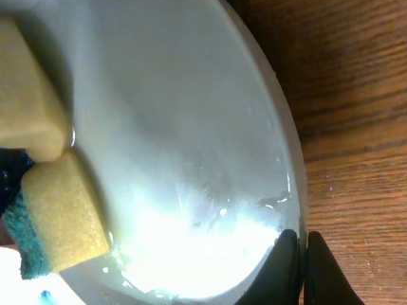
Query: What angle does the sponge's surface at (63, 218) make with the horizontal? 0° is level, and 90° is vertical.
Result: 45°.
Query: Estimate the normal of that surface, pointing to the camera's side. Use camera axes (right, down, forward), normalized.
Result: x=0.06, y=-0.06, z=-1.00
